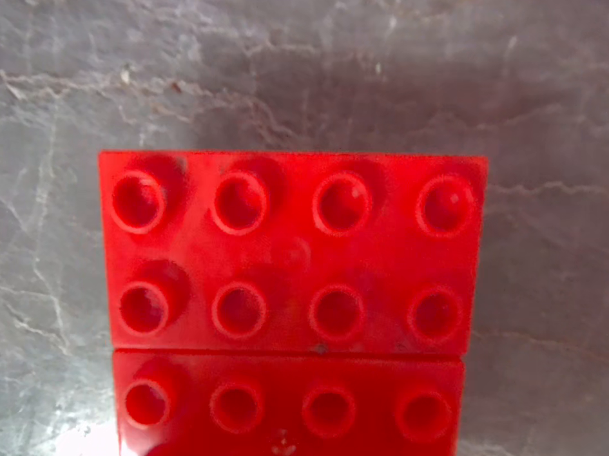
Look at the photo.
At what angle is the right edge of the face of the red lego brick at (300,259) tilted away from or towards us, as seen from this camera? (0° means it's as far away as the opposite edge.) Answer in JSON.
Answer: {"direction": "towards", "degrees": 2}
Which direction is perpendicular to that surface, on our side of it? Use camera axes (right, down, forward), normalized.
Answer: (-0.02, -0.01, -1.00)
